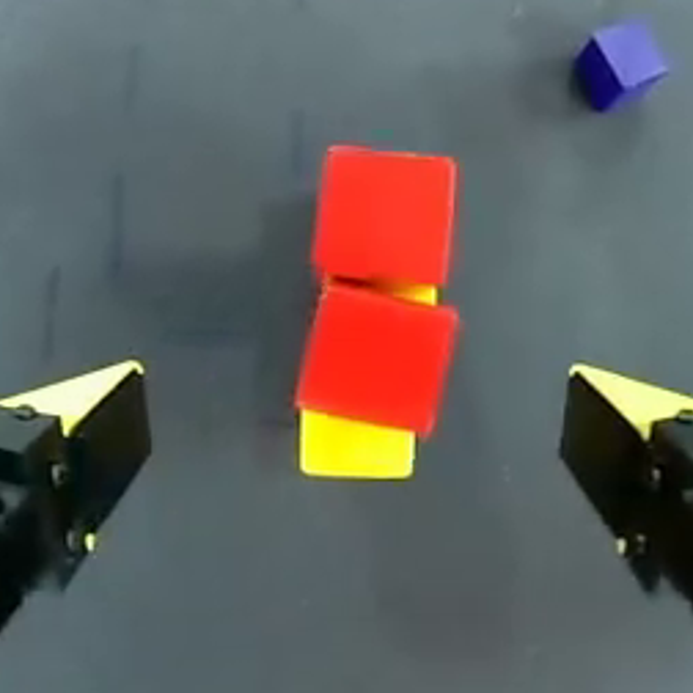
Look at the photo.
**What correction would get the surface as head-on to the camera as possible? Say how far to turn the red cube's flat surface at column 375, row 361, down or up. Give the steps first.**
Normal (right, down, forward): x=-0.05, y=0.07, z=-1.00
Result: turn it 6° up

